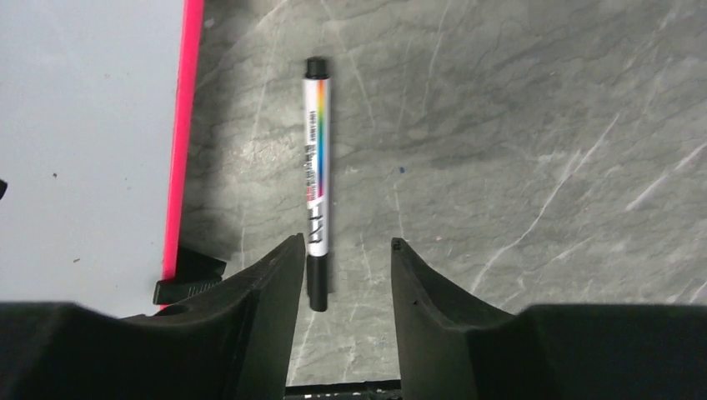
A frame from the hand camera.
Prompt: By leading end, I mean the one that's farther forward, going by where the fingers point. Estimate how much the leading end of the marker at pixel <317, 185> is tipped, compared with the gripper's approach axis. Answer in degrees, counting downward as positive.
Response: -68

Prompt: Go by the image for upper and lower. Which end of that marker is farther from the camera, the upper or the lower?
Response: Lower

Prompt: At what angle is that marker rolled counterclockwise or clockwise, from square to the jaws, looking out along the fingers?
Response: CW by 4 degrees

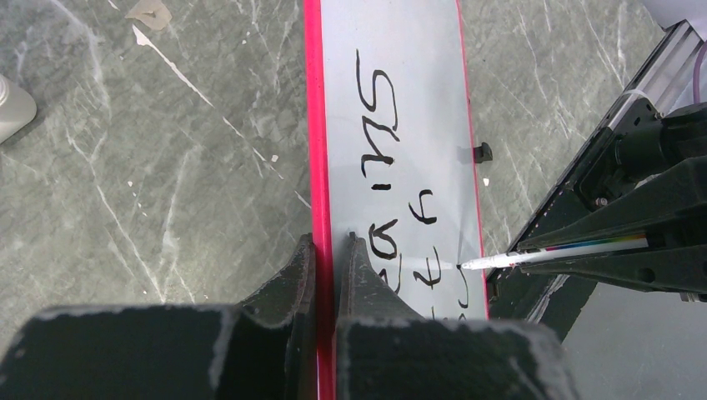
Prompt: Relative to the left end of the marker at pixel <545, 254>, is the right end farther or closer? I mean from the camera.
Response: Closer

